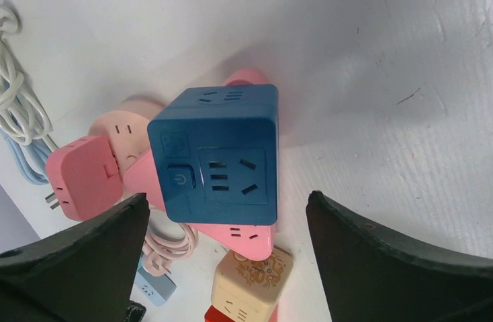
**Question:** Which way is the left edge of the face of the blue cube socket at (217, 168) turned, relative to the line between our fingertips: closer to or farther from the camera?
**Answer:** farther

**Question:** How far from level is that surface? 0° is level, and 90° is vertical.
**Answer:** 19°

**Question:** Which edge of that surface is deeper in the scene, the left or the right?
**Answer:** left

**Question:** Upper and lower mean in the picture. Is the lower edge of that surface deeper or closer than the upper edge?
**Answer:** deeper

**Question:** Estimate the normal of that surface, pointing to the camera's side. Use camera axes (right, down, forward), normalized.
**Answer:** x=-0.18, y=0.43, z=-0.89

